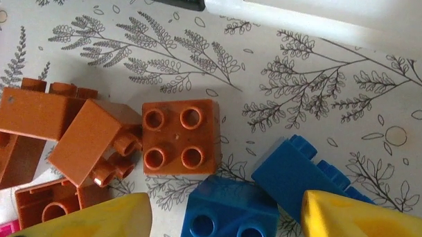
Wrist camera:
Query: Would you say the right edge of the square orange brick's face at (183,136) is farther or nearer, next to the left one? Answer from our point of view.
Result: Nearer
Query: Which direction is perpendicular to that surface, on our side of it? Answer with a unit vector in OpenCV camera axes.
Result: [-0.15, -0.05, -0.99]
